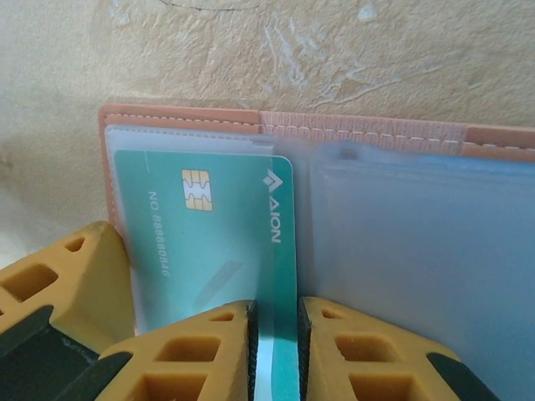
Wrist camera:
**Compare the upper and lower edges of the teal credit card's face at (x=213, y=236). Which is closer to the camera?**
The upper edge

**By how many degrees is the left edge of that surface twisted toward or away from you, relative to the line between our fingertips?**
Away from me by 21°

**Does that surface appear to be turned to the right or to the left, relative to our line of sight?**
To the left

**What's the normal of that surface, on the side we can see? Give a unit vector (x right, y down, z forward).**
x=-0.40, y=0.33, z=-0.86

